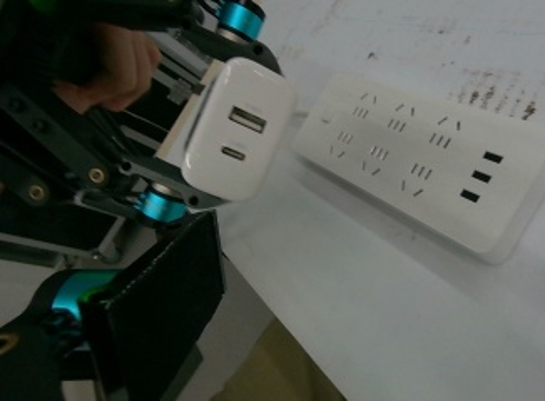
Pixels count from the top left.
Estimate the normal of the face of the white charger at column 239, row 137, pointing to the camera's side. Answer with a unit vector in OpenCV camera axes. [0.13, 0.20, -0.97]
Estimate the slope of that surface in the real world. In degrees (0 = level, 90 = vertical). 65 degrees
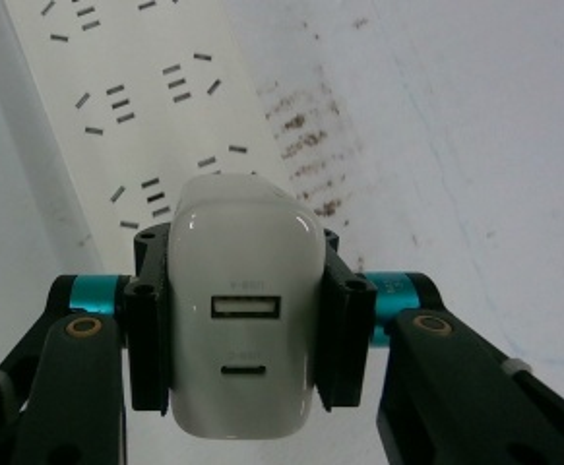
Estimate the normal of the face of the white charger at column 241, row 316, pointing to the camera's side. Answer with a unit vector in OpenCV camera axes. [0.22, 0.21, -0.95]
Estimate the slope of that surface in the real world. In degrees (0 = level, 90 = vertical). 13 degrees
